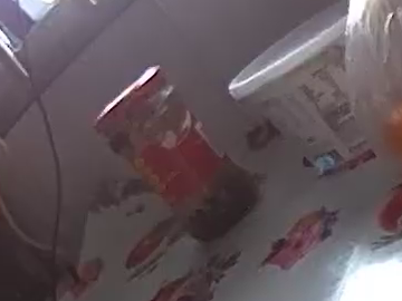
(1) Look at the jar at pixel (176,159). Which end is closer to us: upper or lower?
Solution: the upper end
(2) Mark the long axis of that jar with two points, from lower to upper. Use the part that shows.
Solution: (234,226) and (121,92)
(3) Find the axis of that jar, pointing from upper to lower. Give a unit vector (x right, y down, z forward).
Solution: [0.64, 0.75, 0.18]
